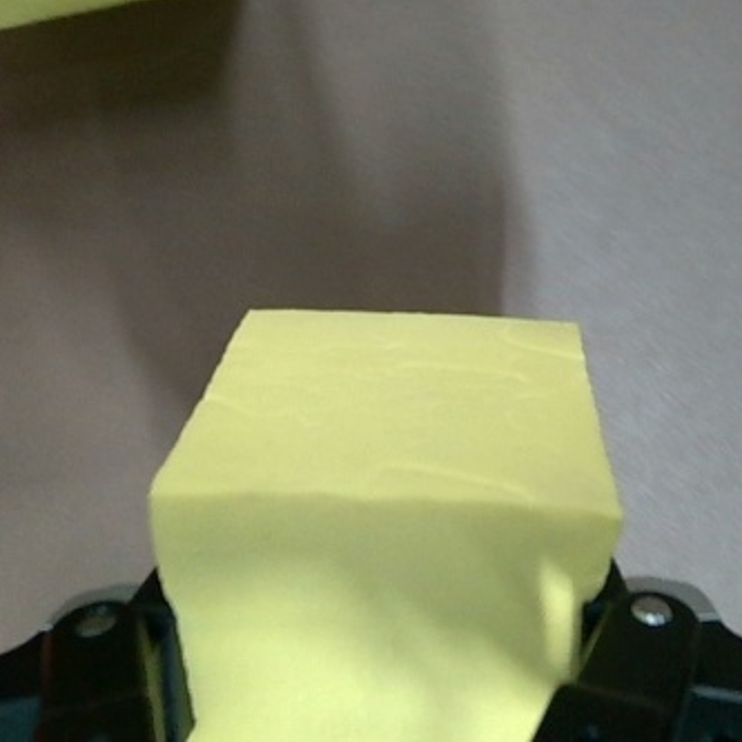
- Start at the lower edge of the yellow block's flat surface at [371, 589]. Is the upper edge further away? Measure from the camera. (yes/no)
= no
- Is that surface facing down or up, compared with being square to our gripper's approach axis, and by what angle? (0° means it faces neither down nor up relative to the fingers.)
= 11° down
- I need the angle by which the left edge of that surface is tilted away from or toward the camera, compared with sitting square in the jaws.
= 1° away
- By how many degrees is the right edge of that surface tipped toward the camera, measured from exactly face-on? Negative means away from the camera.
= 7
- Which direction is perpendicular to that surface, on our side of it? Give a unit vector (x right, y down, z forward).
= [-0.10, 0.47, -0.88]
